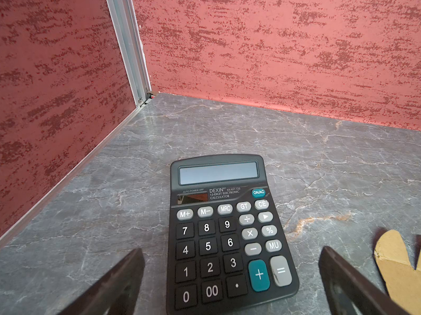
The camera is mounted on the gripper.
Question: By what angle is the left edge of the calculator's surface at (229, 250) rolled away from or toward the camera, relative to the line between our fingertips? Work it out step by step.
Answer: Normal (right, down, forward): (0.03, -0.62, -0.78)
Line between the fingertips: (0.99, 0.00, -0.10)
Result: 6 deg toward

